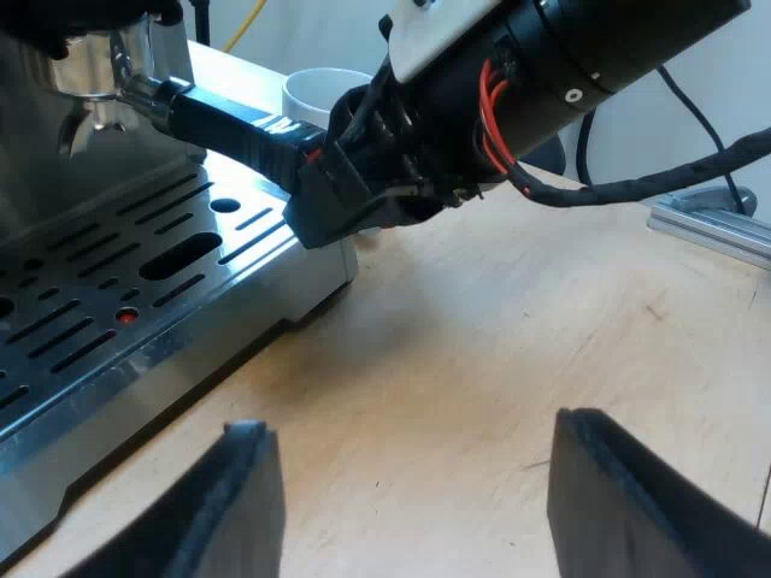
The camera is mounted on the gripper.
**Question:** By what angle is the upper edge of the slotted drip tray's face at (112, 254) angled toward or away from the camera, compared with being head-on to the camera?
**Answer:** 55° away from the camera

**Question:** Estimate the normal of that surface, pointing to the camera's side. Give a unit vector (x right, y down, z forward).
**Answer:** (0.10, -0.79, -0.60)

